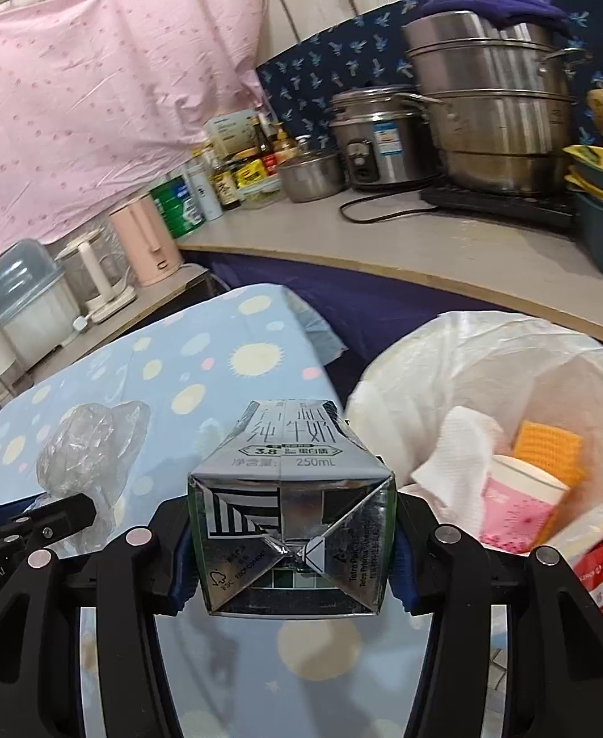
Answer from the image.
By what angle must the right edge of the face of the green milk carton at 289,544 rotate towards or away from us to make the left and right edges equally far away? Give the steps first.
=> Normal (right, down, forward): [0.03, 0.01, -1.00]
Result: 0 degrees.
